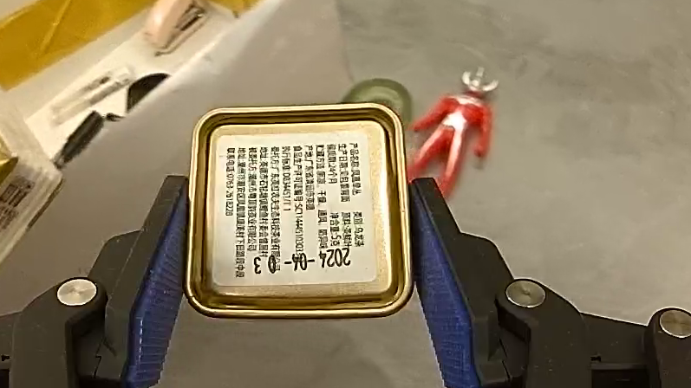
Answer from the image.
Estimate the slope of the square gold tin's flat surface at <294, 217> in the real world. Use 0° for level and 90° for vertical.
18 deg
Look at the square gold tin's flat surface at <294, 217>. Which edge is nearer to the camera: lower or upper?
Lower
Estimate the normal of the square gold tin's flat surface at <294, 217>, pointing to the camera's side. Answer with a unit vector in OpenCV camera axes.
(0.04, -0.26, -0.96)
